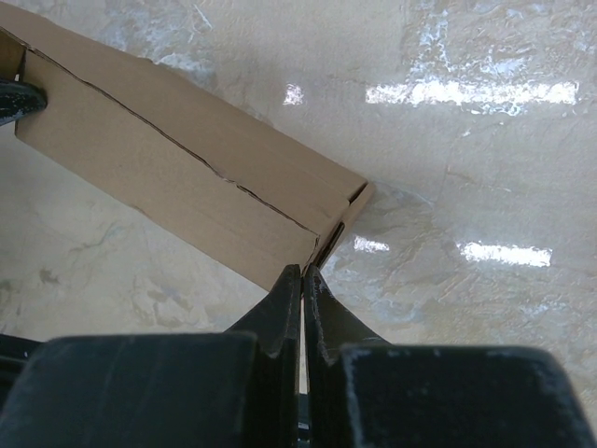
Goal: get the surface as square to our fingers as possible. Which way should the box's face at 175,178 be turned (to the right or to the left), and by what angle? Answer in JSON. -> {"turn": "right", "degrees": 20}
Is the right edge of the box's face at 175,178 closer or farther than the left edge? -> Closer
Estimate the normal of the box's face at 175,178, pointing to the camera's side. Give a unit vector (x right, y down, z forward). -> (-0.30, 0.21, -0.93)
